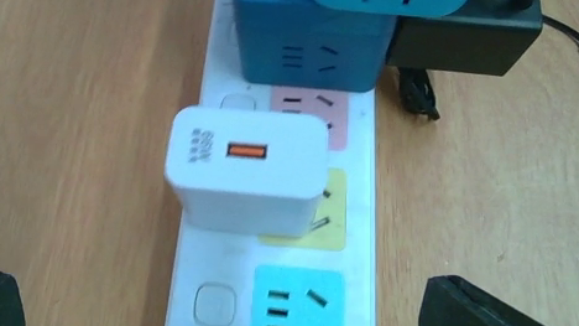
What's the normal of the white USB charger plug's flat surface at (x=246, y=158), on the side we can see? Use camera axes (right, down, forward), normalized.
[0.05, -0.36, -0.93]
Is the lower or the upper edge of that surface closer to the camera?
Lower
